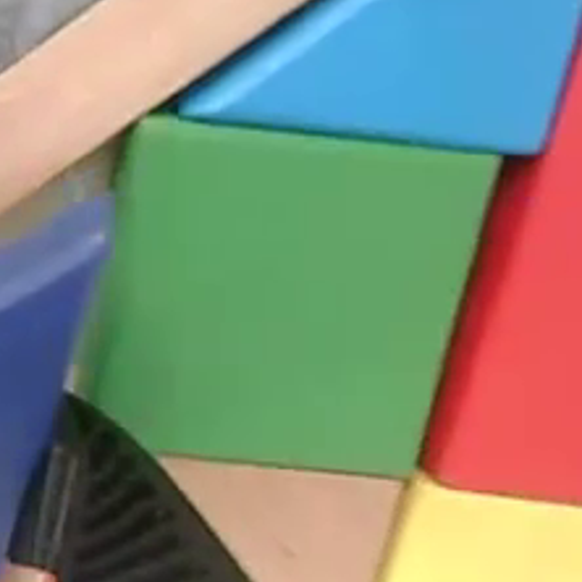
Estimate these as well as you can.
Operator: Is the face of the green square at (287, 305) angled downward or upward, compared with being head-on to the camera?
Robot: downward
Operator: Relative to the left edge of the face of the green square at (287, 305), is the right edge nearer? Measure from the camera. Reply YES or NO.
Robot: NO
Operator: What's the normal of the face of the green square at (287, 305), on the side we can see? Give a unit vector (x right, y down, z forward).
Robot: (0.30, 0.34, -0.89)
